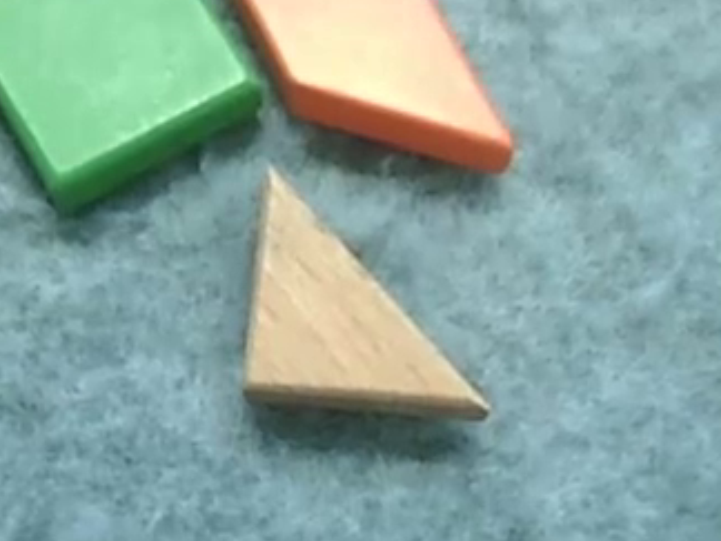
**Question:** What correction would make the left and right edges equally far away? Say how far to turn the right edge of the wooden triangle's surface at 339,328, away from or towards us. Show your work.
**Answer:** Normal (right, down, forward): (0.08, -0.41, -0.91)
Result: turn it towards us by 4°

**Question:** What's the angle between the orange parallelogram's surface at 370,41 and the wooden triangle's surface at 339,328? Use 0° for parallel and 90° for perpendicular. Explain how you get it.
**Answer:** Normal (right, down, forward): (0.09, -0.41, -0.91)
Other normal: (0.08, -0.41, -0.91)
Result: 1°

